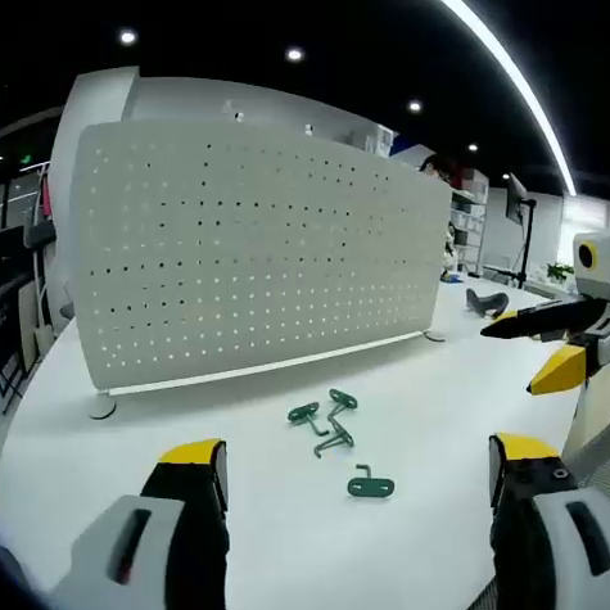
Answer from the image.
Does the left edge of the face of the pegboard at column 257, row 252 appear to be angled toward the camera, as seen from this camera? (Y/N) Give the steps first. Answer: Normal (right, down, forward): (0.46, 0.29, -0.84)
Result: Y
